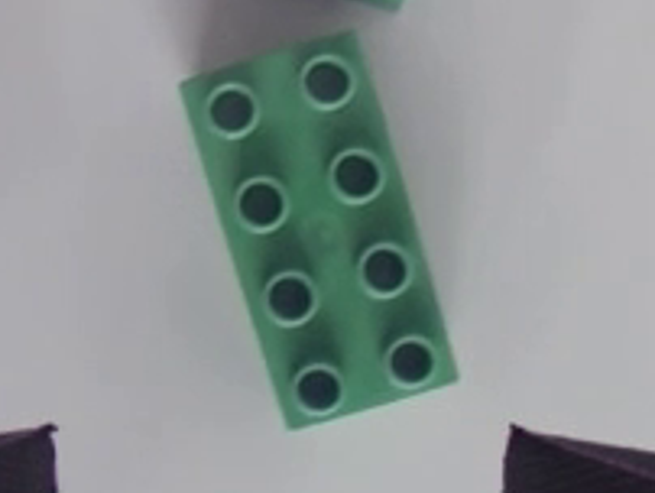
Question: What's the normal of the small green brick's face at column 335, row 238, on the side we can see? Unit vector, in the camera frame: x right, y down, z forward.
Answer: [0.03, 0.07, -1.00]

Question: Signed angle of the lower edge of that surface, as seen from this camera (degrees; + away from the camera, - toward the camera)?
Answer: 3

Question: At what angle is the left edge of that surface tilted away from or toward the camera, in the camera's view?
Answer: toward the camera by 2 degrees

